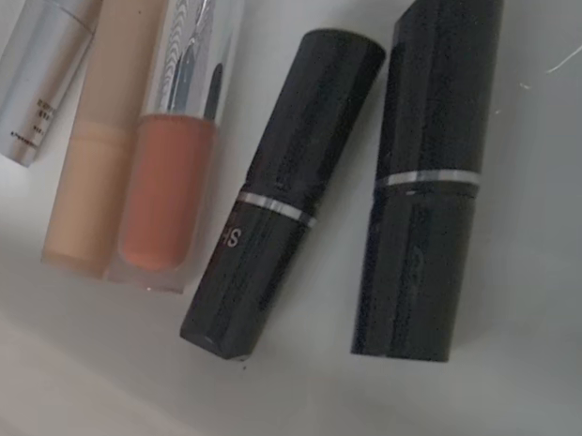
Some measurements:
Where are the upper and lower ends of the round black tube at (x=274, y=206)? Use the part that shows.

(x=350, y=31) and (x=211, y=353)

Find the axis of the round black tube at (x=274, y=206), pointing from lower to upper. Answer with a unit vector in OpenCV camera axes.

[0.35, -0.93, 0.11]

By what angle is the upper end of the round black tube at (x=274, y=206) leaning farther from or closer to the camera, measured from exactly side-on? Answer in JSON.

{"direction": "farther", "degrees": 7}

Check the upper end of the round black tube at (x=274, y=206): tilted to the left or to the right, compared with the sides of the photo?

right

